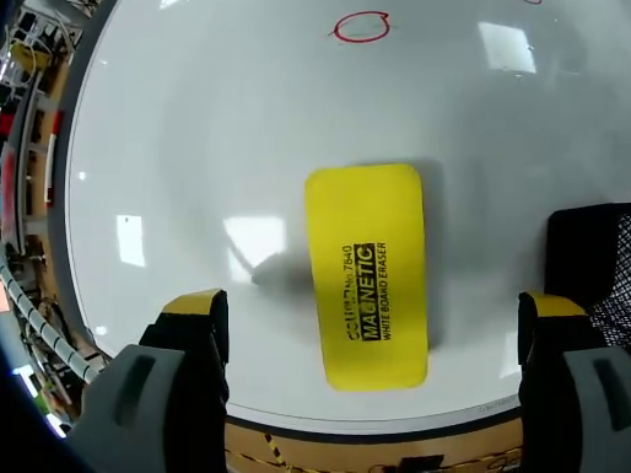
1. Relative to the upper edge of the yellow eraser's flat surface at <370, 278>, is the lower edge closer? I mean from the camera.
no
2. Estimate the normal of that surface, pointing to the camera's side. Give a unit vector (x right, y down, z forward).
x=-0.26, y=0.11, z=-0.96
